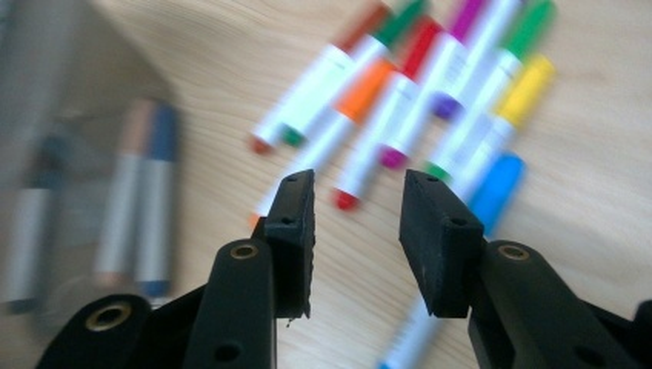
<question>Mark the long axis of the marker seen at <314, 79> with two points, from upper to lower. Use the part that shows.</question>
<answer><386, 5> and <250, 146></answer>
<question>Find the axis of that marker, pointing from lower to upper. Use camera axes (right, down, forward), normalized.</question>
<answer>(0.69, -0.73, 0.02)</answer>
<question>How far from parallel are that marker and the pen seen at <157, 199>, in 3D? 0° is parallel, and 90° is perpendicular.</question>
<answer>50 degrees</answer>
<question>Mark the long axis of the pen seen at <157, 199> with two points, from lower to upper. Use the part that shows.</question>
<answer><150, 297> and <165, 104></answer>
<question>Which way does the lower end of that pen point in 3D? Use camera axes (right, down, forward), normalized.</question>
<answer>(0.07, 0.95, -0.30)</answer>
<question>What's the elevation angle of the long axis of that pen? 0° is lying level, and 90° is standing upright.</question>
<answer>1 degree</answer>
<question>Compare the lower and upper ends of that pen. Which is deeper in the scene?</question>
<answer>upper</answer>
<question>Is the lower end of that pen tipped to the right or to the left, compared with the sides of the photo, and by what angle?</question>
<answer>left by 5 degrees</answer>
